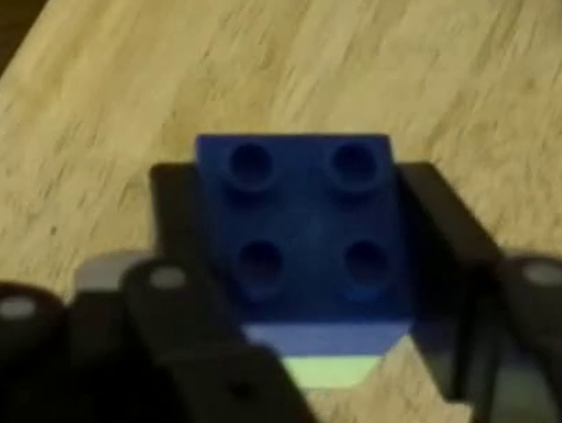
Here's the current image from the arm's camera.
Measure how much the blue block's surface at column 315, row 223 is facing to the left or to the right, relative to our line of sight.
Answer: 14° right
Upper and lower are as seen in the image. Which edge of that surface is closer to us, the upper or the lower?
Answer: lower
